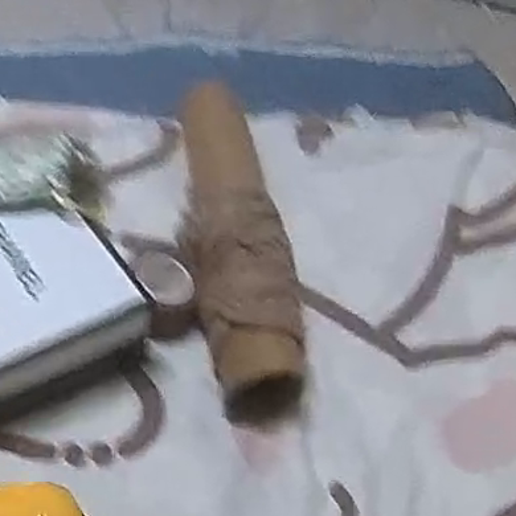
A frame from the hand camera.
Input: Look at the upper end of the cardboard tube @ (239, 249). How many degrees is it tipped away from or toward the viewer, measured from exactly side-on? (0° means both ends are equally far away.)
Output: away by 40 degrees
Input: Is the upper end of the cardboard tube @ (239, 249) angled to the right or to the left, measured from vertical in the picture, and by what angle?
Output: left by 11 degrees
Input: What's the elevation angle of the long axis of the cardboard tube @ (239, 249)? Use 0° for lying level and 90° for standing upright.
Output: 6 degrees
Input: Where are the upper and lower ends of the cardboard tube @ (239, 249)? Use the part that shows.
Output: (201, 83) and (265, 417)
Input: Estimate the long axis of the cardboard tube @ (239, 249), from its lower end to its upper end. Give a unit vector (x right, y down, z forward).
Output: (-0.16, -0.78, 0.61)
